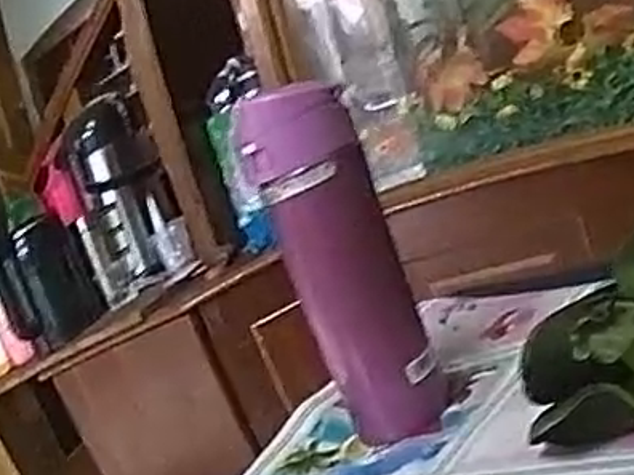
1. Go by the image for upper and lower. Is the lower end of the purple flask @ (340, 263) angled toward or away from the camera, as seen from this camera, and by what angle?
11° away.
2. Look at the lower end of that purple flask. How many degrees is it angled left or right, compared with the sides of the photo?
21° right.
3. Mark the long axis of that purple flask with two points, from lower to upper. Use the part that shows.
(416, 442) and (276, 82)
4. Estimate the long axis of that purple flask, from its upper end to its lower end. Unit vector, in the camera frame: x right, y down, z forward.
[0.41, 0.90, 0.15]
